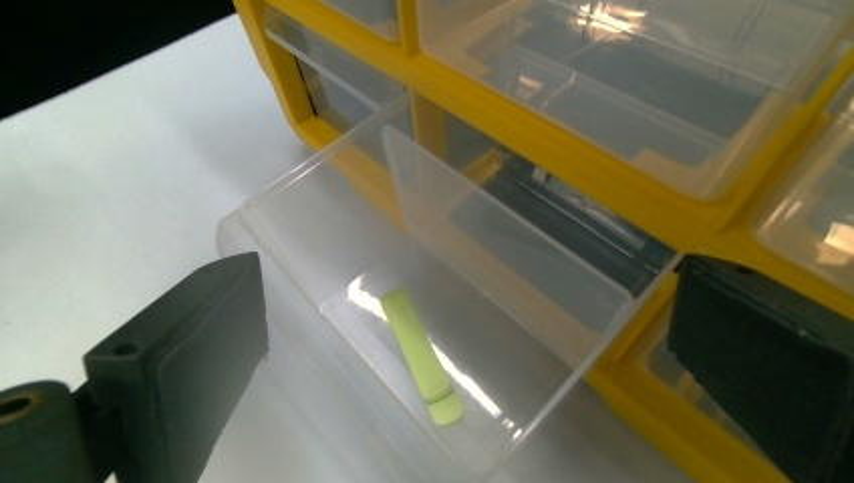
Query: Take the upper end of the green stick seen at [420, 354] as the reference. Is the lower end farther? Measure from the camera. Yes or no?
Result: No
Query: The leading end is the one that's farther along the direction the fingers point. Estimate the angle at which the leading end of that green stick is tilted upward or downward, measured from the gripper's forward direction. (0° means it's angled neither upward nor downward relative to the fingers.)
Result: Up by 36°
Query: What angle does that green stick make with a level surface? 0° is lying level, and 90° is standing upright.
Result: 1°
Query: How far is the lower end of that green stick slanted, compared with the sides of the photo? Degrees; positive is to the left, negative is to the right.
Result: -26
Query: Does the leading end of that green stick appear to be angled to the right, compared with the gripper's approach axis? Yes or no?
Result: No
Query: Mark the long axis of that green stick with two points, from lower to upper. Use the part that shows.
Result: [453, 422] and [389, 291]
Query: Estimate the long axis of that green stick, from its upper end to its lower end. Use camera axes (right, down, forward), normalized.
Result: [0.43, 0.73, -0.54]
